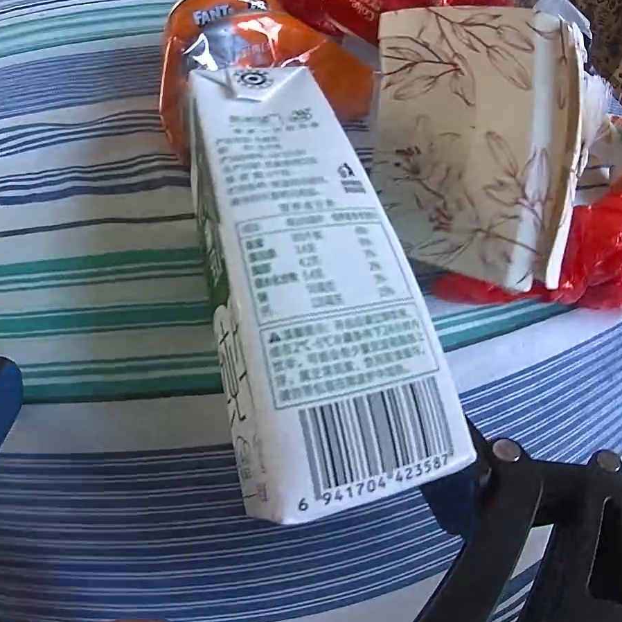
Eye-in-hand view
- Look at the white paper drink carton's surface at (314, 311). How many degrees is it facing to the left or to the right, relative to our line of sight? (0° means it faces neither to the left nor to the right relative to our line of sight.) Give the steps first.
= Normal (right, down, forward): [0.18, -0.43, -0.88]
Result: 12° right.
